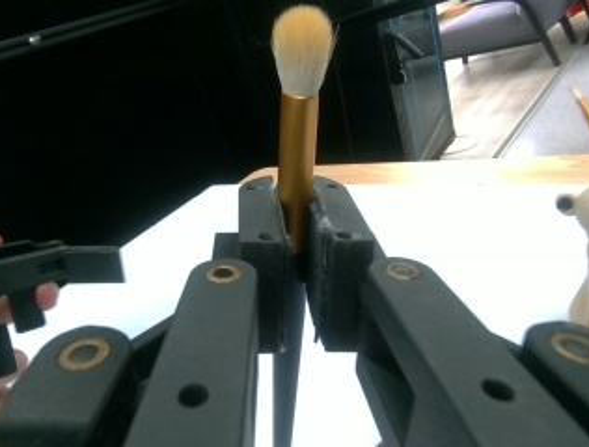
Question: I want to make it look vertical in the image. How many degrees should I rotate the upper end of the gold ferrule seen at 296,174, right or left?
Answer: turn it left by 2 degrees

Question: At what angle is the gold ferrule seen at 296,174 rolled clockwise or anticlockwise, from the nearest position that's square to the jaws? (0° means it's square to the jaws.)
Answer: 0 degrees

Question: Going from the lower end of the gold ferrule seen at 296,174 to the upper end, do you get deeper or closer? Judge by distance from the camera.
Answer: closer

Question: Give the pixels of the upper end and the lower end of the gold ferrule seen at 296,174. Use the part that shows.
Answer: 299,93 and 294,252

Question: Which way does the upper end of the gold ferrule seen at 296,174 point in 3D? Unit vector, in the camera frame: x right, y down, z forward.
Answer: (0.03, -0.95, -0.30)

